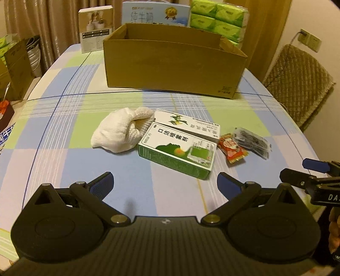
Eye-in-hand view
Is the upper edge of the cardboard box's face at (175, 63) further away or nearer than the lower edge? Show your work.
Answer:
Normal (right, down, forward): x=0.01, y=0.79, z=-0.61
Result: nearer
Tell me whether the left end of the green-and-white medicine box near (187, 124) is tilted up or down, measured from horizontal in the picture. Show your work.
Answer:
Ends: left (154, 114); right (220, 135)
Result: up
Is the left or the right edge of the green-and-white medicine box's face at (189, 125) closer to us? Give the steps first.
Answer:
Normal (right, down, forward): x=0.10, y=-0.66, z=-0.75
Result: left
